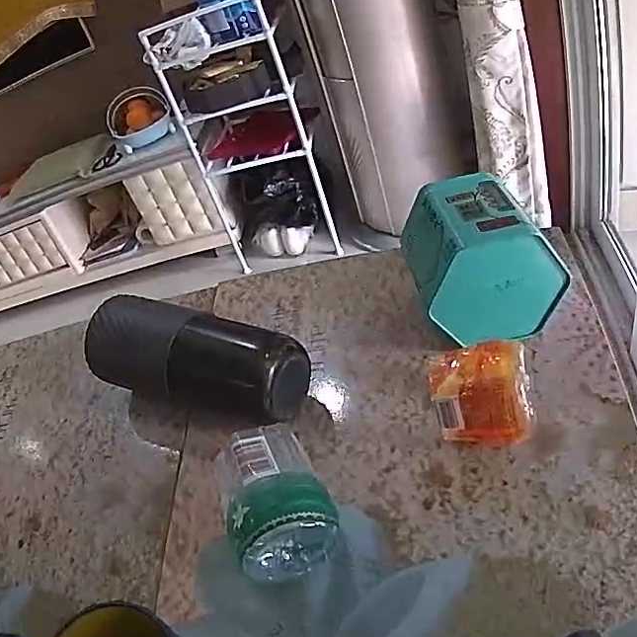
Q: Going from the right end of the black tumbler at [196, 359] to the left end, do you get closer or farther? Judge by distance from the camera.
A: Farther.
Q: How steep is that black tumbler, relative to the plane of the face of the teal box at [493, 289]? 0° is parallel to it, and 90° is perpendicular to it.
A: 36 deg.
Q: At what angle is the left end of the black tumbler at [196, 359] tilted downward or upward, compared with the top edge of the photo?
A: Up by 15 deg.
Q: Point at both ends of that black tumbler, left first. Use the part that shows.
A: [86, 330] and [306, 391]
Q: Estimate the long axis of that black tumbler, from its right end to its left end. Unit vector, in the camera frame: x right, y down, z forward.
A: (-0.89, -0.21, 0.40)
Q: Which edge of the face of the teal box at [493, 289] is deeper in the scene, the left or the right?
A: Right.
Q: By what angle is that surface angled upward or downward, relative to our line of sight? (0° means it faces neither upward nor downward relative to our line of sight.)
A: Down by 40 deg.
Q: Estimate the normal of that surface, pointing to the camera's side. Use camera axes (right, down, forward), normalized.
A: (0.17, 0.63, -0.76)
